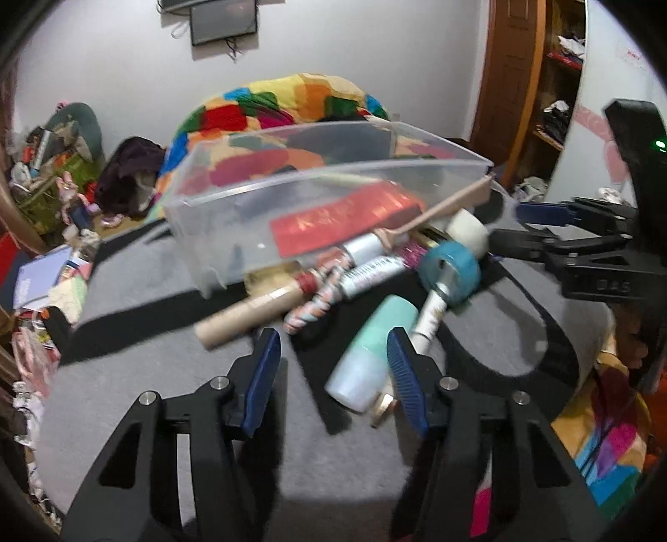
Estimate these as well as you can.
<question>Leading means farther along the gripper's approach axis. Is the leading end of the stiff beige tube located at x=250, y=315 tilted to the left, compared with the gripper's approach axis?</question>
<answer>No</answer>
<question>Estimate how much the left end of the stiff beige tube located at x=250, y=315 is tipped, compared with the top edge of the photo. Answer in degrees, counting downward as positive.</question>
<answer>26</answer>
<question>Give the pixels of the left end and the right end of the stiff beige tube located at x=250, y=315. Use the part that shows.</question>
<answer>x=198, y=339 and x=302, y=290</answer>
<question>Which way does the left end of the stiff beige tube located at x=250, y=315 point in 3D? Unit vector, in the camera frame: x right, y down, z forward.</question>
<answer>[-0.86, 0.41, -0.32]</answer>
